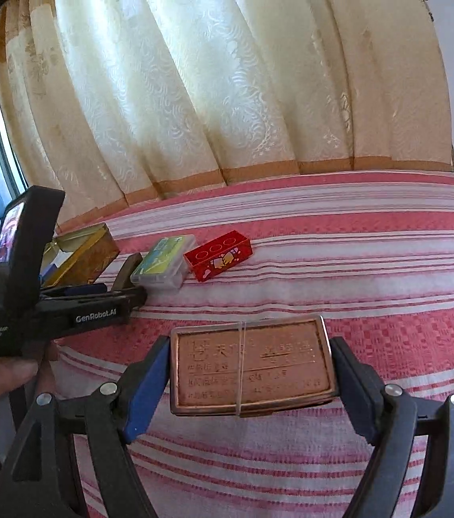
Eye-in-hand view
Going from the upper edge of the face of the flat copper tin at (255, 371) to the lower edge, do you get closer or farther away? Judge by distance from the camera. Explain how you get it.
Normal (right, down, forward): (-0.14, -0.69, -0.71)
Result: Closer.
